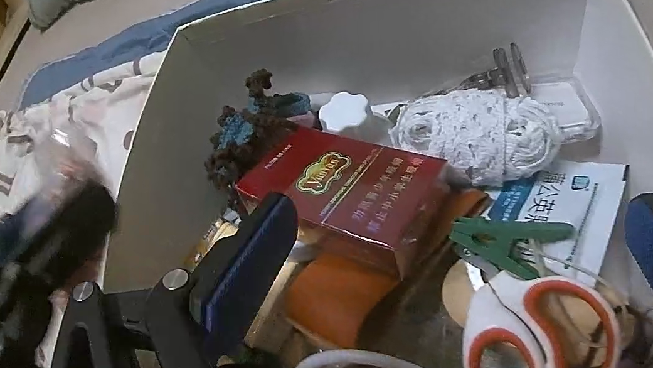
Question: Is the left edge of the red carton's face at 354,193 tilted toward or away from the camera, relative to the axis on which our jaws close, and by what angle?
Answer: Away by 2°

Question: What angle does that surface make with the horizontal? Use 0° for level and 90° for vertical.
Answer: 26°

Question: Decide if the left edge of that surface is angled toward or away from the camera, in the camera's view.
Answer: Away

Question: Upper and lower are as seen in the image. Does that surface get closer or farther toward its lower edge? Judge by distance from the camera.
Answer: Closer

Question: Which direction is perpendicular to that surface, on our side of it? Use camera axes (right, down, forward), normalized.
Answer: (-0.25, -0.71, -0.66)

